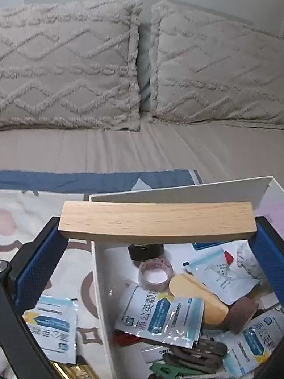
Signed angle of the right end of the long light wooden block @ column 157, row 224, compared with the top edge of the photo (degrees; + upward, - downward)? -1
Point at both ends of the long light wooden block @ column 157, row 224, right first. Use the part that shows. column 255, row 220 and column 59, row 218
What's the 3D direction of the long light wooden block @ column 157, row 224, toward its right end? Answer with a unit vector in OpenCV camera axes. [1.00, 0.02, -0.07]
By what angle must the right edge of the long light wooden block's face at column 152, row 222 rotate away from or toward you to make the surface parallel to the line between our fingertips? Turn it 1° away from me
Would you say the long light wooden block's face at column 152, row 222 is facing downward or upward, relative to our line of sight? Up
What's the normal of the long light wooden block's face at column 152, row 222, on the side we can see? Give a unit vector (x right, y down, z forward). [-0.05, -0.52, -0.85]
